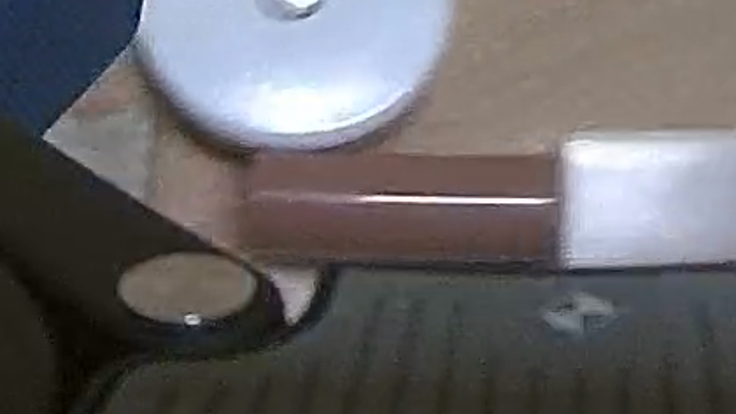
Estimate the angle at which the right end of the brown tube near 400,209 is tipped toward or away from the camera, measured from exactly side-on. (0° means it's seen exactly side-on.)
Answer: 10 degrees toward the camera
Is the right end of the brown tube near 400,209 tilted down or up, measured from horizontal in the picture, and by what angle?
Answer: 0 degrees
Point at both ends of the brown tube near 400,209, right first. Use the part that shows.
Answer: 561,207 and 240,205
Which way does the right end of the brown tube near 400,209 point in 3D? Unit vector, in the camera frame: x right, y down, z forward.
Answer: [0.98, 0.00, -0.19]
